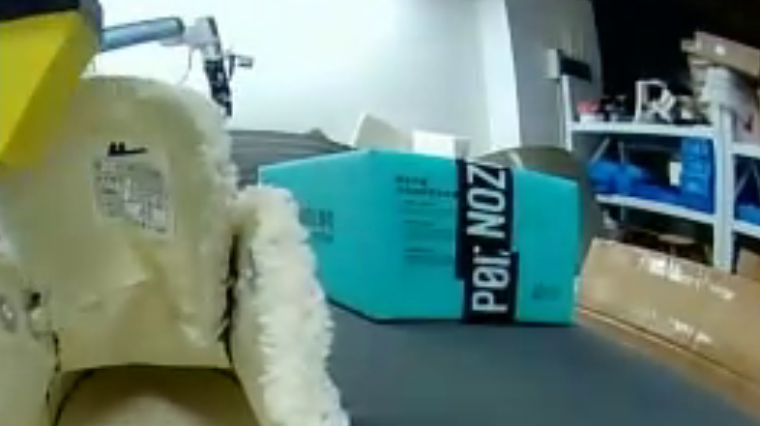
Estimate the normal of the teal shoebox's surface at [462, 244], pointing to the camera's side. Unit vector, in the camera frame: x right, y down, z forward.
(0.44, 0.04, -0.90)
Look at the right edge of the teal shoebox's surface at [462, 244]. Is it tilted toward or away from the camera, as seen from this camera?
away
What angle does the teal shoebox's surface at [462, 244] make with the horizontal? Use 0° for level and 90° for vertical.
89 degrees
